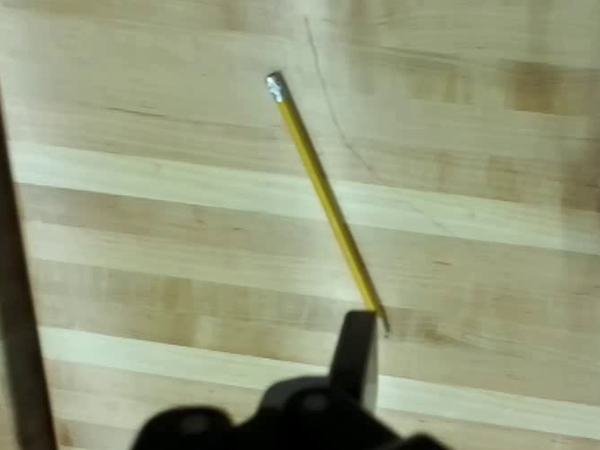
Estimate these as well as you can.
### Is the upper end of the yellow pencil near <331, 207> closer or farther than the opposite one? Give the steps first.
Ends: upper <271, 73>; lower <387, 333>
Axis, lower to upper (right, down, forward): [-0.40, -0.89, -0.22]
Result: closer

